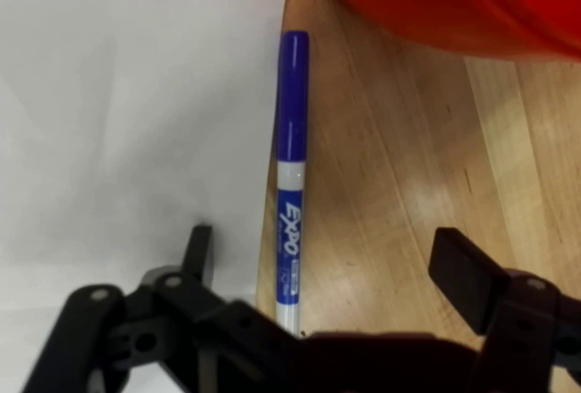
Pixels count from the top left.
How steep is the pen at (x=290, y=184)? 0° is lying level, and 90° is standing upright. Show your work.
Ends: upper (x=294, y=31); lower (x=287, y=333)
Axis, lower to upper (right, down, forward): [0.02, -0.98, -0.22]
Up: [0.39, 0.22, -0.90]
Result: 0°
